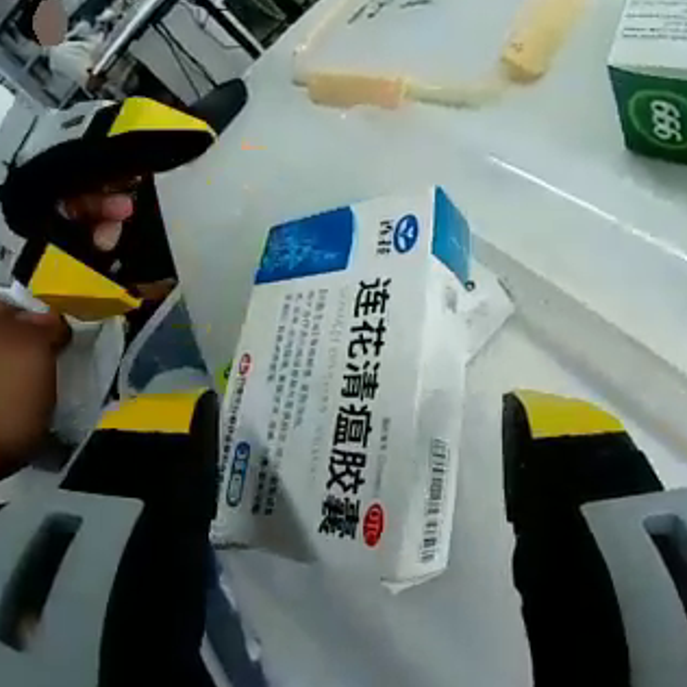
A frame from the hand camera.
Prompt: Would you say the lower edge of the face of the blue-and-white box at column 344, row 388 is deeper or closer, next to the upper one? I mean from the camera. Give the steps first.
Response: Normal (right, down, forward): x=-0.56, y=-0.35, z=-0.75
Result: Closer

